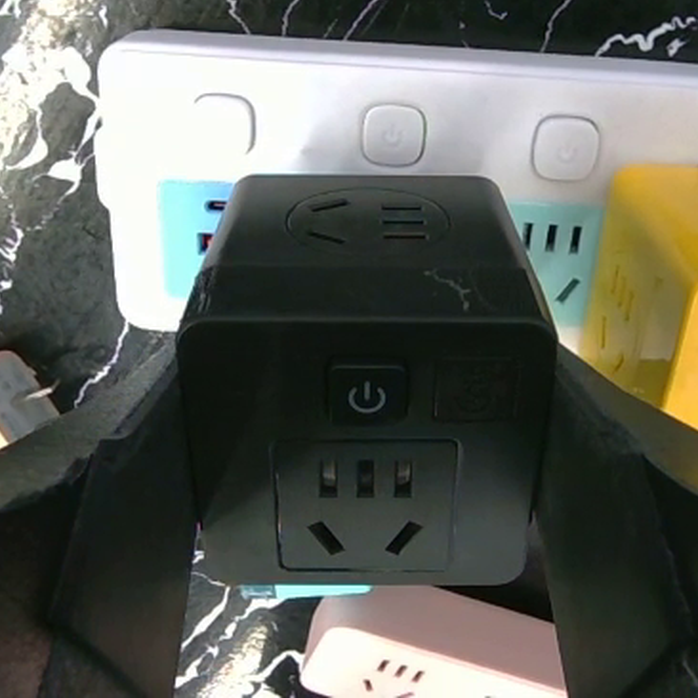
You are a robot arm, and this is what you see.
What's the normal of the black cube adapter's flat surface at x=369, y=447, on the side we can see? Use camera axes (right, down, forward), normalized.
(-0.03, 0.47, -0.88)
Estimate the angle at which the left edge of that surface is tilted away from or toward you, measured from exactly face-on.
1° away
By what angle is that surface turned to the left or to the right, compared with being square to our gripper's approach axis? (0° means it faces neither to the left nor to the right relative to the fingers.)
0°
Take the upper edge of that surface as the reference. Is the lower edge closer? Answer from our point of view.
No
